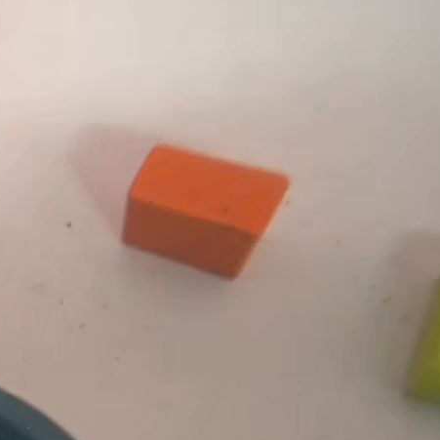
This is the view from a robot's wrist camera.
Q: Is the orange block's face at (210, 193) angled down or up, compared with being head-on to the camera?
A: up
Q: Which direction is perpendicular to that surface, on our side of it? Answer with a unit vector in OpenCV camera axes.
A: [0.14, -0.39, -0.91]
